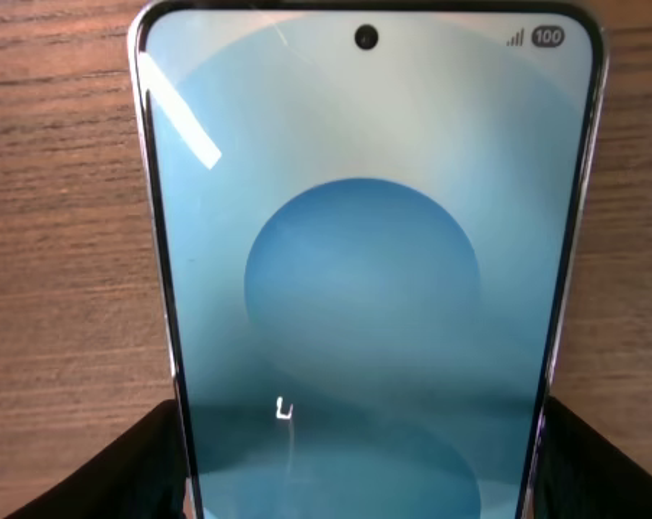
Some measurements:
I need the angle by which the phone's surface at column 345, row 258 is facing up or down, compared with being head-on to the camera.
17 deg down
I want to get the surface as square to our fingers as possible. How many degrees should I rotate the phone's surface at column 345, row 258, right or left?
0 deg
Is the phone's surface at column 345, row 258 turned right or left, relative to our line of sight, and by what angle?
2 deg left
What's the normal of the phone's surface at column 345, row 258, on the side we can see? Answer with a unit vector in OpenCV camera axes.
x=-0.07, y=0.29, z=-0.95
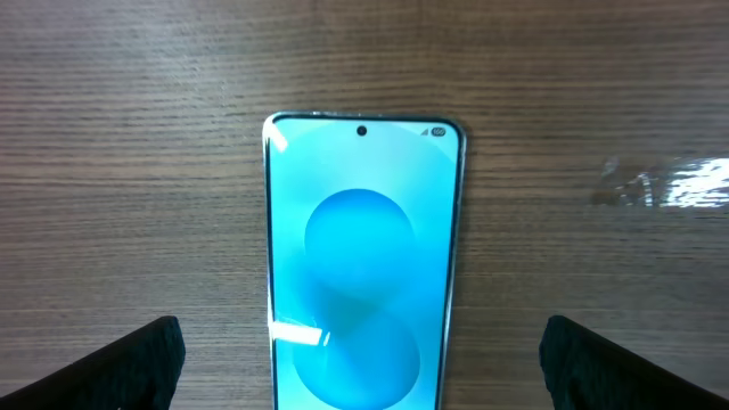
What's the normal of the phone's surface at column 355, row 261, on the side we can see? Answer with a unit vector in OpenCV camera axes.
x=-0.07, y=0.21, z=-0.97
